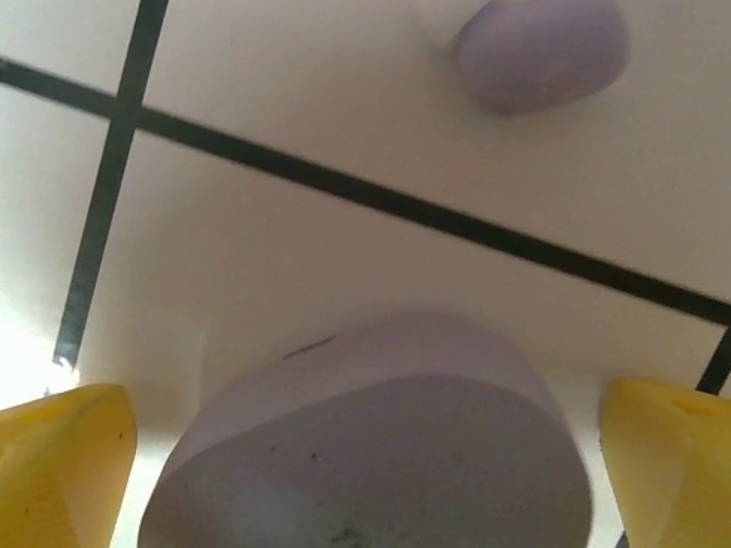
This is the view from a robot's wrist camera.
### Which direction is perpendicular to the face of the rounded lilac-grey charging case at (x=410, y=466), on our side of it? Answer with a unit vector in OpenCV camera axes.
[0.02, 0.24, -0.97]

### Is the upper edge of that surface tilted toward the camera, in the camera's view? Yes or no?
yes

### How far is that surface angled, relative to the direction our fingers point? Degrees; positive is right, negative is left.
1

